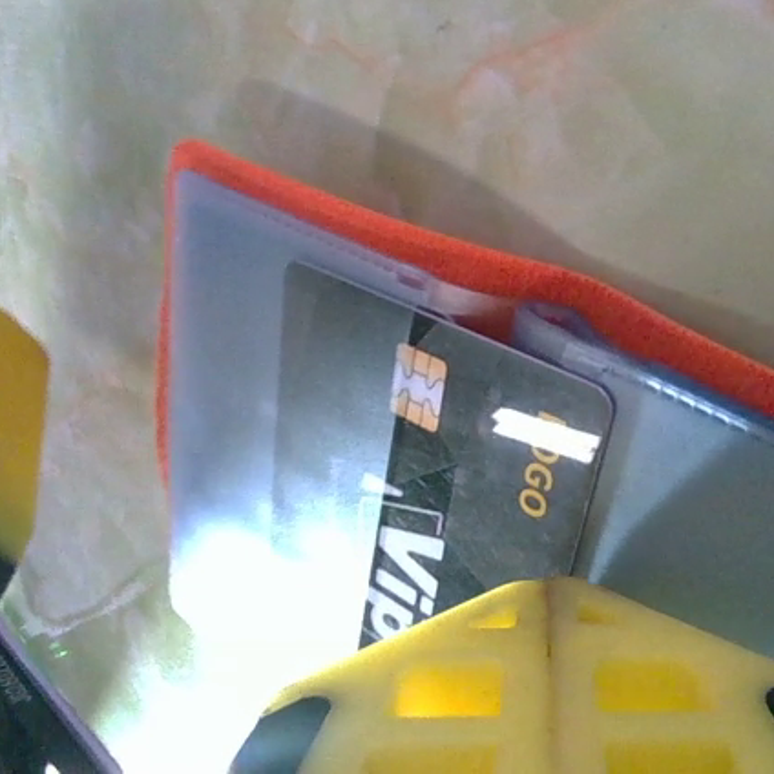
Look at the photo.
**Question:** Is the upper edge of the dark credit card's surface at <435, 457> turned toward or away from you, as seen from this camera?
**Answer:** Toward.

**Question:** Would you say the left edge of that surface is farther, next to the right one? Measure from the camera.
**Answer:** Yes.

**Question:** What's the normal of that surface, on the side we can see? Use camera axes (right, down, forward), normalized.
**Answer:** [-0.63, 0.32, -0.71]

